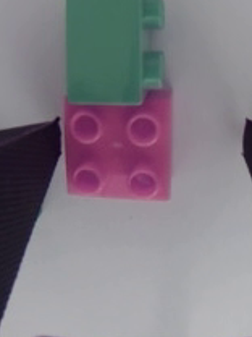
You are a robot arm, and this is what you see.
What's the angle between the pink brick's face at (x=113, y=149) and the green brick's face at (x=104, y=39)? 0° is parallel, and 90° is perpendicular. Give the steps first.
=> Normal (right, down, forward): x=-0.10, y=0.40, z=-0.91
Other normal: x=-0.13, y=0.36, z=-0.93
Result: 3°.
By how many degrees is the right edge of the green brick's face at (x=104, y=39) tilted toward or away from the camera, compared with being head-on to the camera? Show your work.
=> Normal (right, down, forward): x=-0.13, y=0.36, z=-0.93
Result: Toward the camera by 11°.
